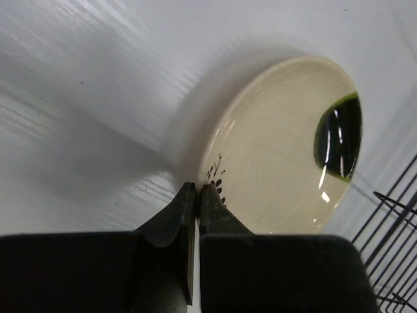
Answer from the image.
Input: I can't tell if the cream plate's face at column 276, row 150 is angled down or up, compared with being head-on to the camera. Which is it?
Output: Down
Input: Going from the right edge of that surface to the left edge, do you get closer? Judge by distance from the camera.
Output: Yep
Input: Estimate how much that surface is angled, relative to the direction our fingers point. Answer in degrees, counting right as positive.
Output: 26
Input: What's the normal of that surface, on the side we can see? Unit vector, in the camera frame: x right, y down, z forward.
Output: [0.39, 0.34, -0.85]
